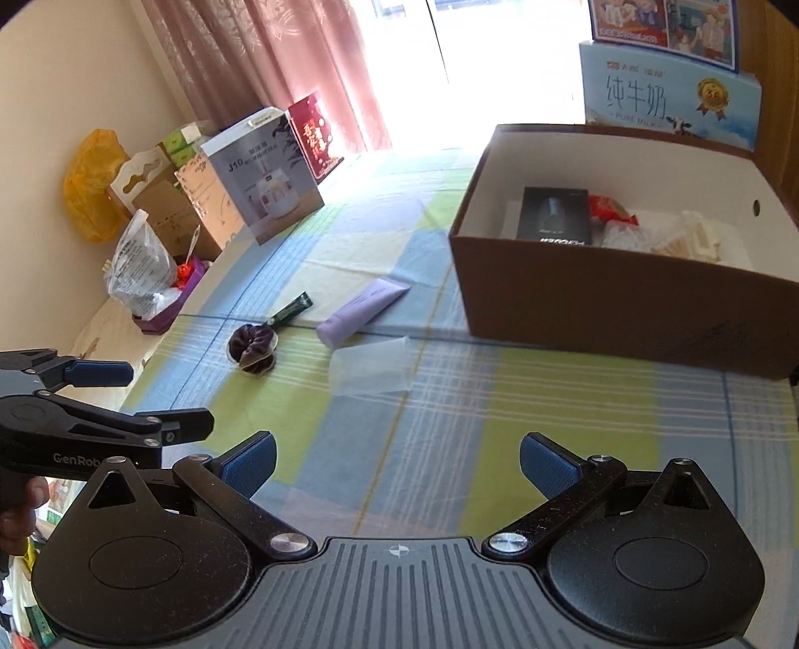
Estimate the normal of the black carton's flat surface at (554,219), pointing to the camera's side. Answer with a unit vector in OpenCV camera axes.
(-0.27, -0.64, -0.72)
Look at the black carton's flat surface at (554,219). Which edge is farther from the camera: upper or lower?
Upper.
